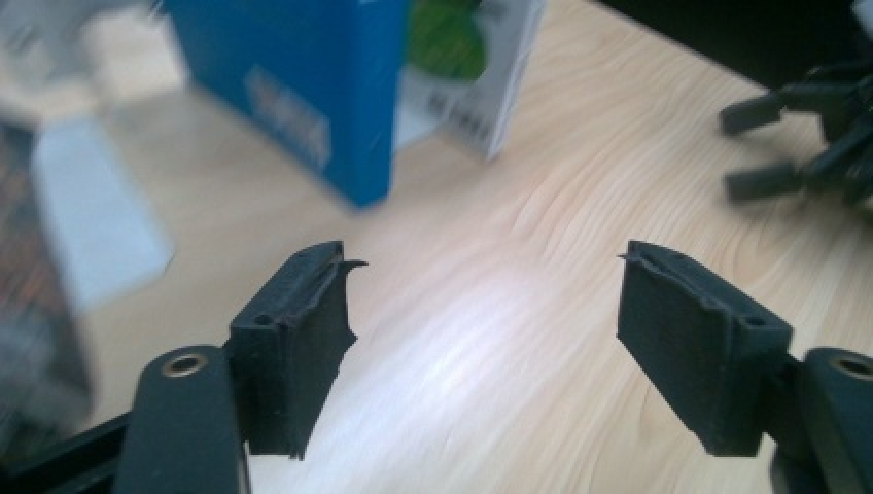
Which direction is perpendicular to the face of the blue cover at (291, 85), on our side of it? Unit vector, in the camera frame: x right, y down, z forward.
[-0.64, 0.55, -0.53]
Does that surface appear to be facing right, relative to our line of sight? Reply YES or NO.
NO
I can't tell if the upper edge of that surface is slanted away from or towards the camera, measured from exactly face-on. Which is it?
towards
